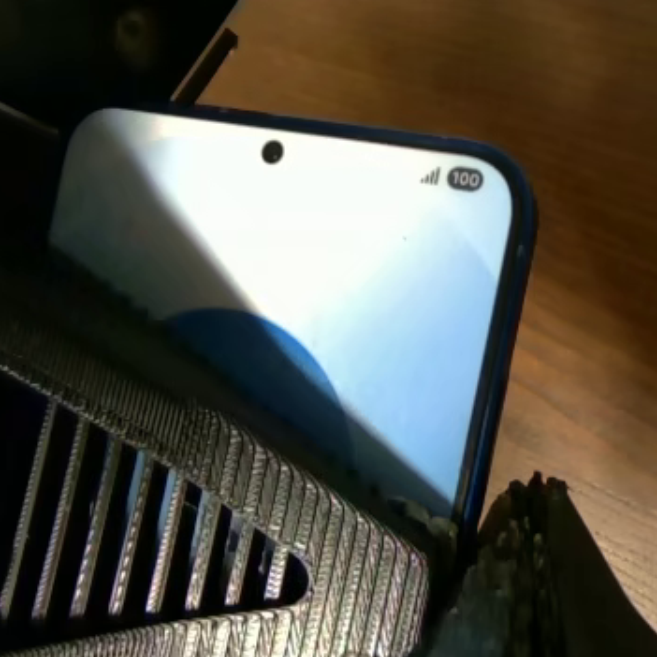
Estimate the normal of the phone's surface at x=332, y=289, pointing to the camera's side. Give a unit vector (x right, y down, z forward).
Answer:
(-0.52, -0.04, -0.85)
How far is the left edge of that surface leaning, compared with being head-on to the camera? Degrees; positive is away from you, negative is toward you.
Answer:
31
